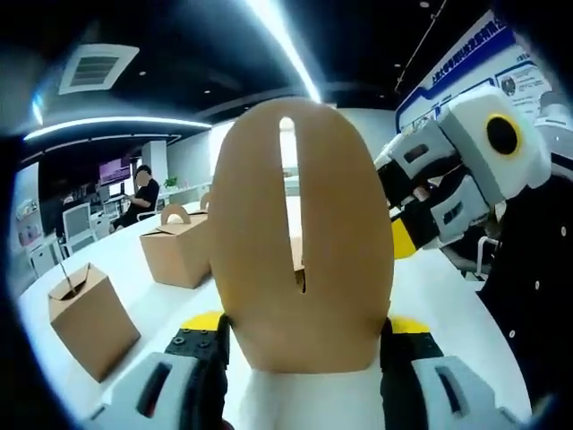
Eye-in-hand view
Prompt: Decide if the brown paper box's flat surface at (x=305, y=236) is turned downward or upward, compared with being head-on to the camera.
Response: Down

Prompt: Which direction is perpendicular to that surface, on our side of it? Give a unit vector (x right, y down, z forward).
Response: [-0.14, 0.20, -0.97]

